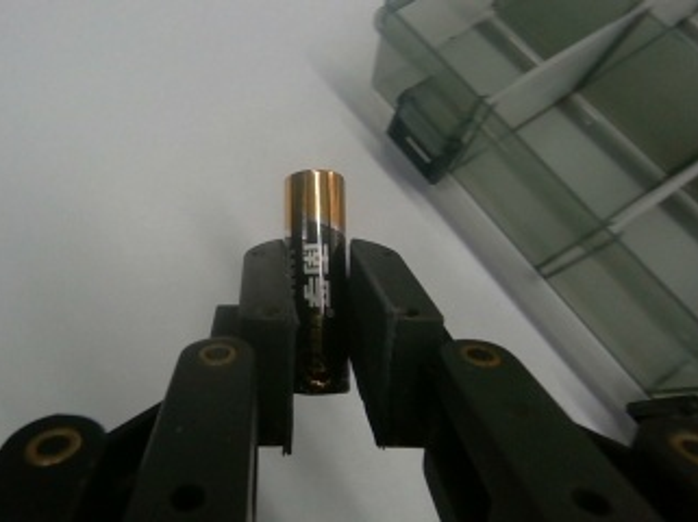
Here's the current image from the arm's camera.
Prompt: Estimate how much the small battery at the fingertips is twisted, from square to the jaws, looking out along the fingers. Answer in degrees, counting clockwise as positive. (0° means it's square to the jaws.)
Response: -3

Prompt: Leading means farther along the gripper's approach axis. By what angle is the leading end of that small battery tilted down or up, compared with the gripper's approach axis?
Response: 67 degrees up

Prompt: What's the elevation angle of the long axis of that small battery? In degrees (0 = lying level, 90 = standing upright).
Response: 13 degrees

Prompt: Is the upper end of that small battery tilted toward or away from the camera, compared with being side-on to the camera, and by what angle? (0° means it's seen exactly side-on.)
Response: 2 degrees away

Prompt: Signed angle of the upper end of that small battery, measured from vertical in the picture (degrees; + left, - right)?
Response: 3

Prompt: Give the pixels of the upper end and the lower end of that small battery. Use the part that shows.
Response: (313, 170) and (325, 392)

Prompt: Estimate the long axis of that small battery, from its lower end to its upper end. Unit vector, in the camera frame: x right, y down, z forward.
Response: x=-0.06, y=-1.00, z=0.08

